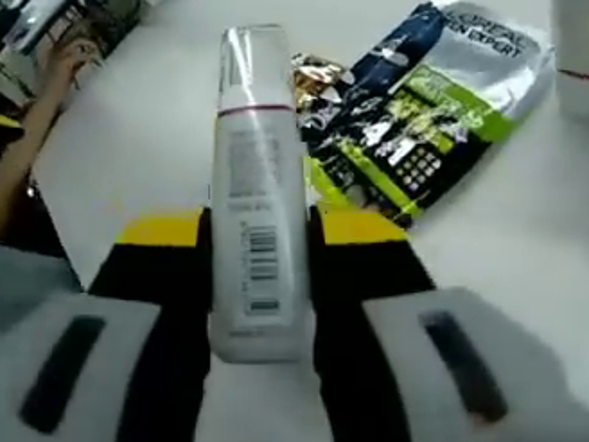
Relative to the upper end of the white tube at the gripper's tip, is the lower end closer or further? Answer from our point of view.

closer

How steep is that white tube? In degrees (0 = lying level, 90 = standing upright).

10 deg

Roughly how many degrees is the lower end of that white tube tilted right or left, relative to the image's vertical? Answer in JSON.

{"direction": "right", "degrees": 1}

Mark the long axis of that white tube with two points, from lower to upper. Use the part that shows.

263,362 and 256,26

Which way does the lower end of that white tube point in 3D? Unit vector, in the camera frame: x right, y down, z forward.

(0.06, 0.96, -0.27)

